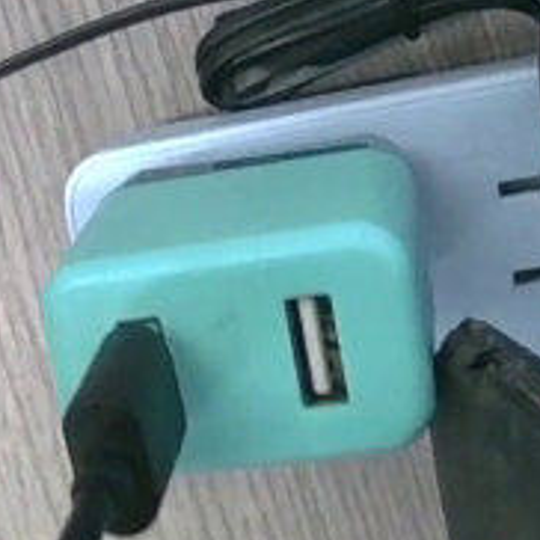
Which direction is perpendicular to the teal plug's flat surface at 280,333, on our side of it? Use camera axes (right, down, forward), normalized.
[-0.01, 0.14, -0.99]
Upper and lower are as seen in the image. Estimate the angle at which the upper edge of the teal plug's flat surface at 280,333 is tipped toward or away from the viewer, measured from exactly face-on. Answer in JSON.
{"direction": "toward", "degrees": 11}
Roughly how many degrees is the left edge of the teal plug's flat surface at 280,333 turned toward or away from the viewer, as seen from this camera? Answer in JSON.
{"direction": "none", "degrees": 0}
